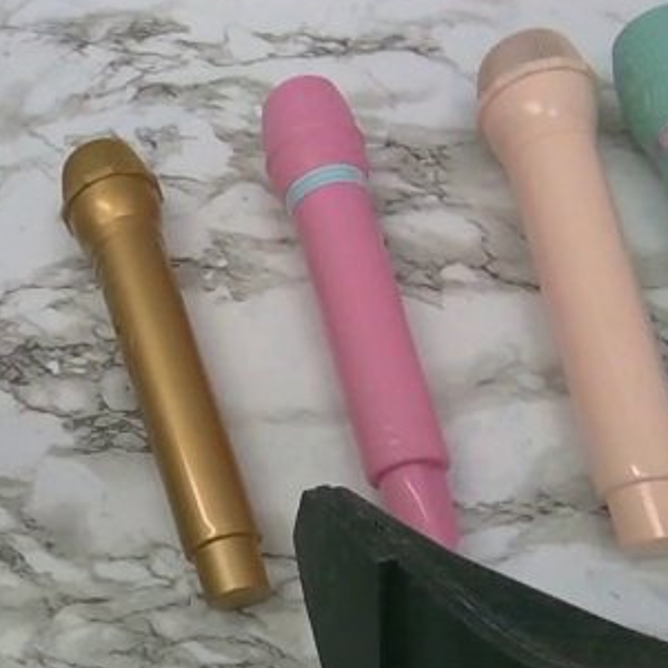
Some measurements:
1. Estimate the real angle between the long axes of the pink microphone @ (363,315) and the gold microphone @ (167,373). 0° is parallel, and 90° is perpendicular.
7°
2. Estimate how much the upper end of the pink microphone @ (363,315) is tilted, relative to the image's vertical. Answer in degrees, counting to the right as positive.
-17
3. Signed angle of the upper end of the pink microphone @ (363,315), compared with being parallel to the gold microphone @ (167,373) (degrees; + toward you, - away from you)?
0
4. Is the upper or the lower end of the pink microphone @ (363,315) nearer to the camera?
the lower end
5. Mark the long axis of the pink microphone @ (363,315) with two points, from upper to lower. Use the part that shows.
(291,80) and (433,551)
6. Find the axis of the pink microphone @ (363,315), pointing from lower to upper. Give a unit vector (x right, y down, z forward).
x=-0.24, y=-0.85, z=0.47
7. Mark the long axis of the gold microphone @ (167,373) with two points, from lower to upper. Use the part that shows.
(241,607) and (93,140)
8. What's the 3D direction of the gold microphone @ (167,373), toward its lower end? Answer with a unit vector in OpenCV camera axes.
x=0.35, y=0.81, z=-0.47
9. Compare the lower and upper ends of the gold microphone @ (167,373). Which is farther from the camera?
the upper end
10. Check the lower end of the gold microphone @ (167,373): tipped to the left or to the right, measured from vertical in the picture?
to the right
